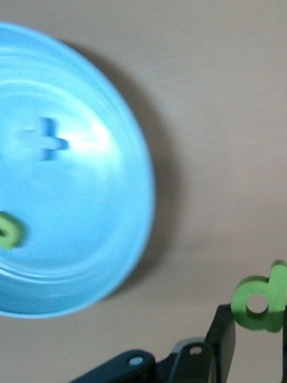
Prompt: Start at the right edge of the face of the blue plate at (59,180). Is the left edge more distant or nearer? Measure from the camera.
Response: More distant.

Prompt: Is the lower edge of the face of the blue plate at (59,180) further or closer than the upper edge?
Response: Further.

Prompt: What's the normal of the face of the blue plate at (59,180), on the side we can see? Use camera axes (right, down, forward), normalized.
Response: (-0.42, 0.16, -0.90)

